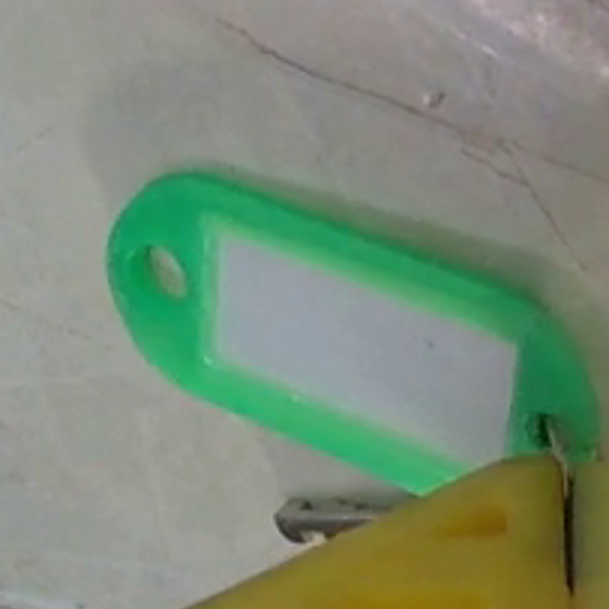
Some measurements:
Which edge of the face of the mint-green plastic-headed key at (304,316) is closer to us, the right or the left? The right edge.
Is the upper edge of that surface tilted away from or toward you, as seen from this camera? Toward me.
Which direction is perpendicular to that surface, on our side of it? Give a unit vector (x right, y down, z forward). (-0.53, 0.45, -0.72)
